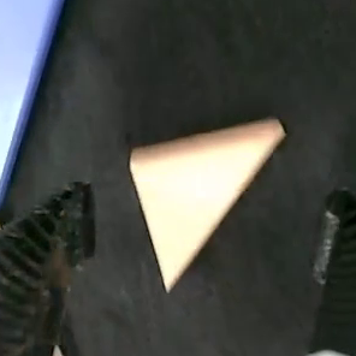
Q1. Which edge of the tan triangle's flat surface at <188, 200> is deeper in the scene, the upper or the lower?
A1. The lower edge

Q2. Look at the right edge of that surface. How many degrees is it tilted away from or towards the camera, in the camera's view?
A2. Towards the camera by 1°

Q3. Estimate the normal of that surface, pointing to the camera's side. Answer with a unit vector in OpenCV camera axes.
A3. [-0.03, 0.42, -0.91]

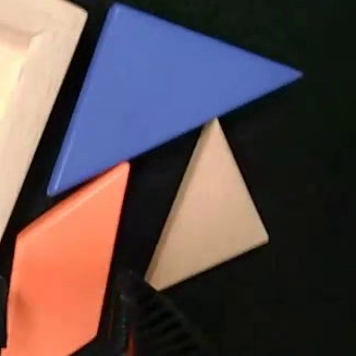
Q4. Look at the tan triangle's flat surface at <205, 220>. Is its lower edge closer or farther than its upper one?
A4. Farther

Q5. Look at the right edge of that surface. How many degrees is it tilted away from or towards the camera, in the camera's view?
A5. Away from the camera by 19°

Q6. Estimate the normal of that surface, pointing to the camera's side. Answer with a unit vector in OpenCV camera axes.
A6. [0.26, 0.17, -0.95]

